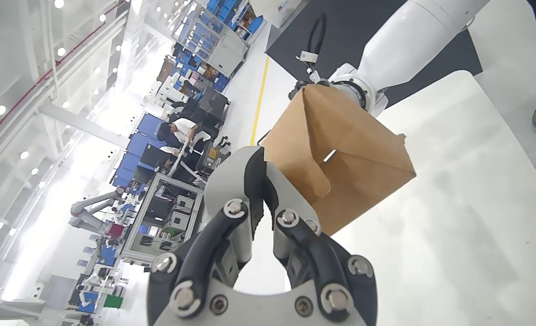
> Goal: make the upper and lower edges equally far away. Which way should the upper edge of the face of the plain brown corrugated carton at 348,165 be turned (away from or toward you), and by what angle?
Turn it 15° away from me.
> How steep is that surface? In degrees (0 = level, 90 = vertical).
49°.
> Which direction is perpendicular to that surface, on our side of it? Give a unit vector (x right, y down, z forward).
[-0.41, 0.24, -0.88]
